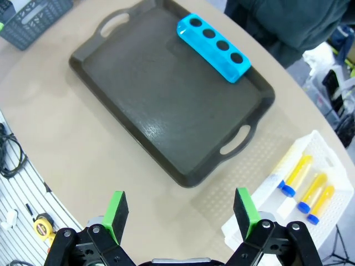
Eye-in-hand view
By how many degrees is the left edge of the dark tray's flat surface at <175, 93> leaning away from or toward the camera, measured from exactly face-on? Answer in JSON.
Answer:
{"direction": "toward", "degrees": 3}
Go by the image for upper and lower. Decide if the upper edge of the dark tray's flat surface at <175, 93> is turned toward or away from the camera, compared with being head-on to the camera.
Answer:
away
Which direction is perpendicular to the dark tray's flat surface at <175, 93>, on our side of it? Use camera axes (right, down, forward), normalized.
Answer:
(0.05, -0.13, -0.99)
